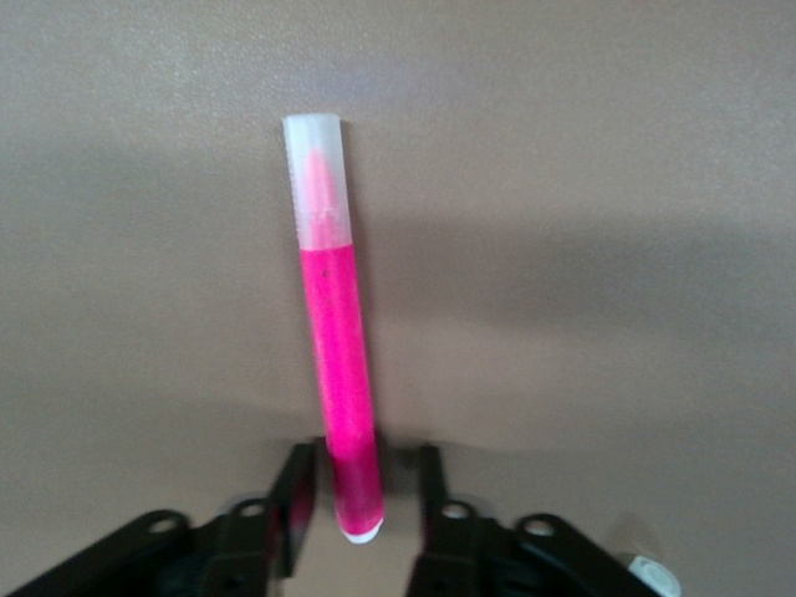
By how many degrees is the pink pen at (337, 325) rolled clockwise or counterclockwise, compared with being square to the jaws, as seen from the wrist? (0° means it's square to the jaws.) 5 deg counterclockwise
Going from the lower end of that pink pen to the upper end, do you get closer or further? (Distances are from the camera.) closer
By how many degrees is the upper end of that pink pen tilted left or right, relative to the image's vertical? 7 deg left
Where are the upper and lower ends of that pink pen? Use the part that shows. (311, 113) and (365, 542)
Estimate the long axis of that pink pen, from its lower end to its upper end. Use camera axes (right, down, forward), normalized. x=-0.09, y=-0.97, z=-0.21
